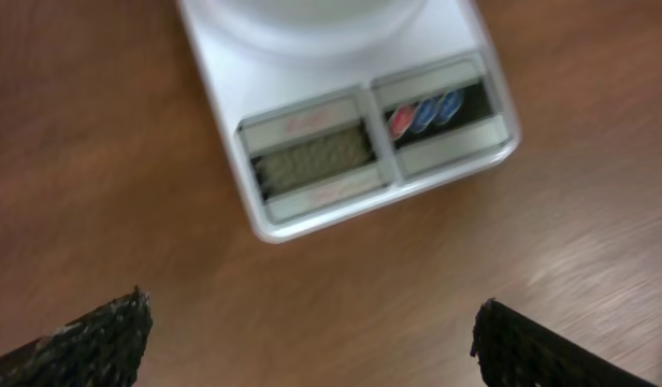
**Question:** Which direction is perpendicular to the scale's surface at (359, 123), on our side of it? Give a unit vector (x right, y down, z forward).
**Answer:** (0.14, -0.07, -0.99)

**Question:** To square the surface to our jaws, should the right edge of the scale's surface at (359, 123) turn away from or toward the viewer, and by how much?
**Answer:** Turn it toward the viewer by 6 deg

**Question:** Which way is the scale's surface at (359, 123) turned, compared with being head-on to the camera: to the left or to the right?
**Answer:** To the right

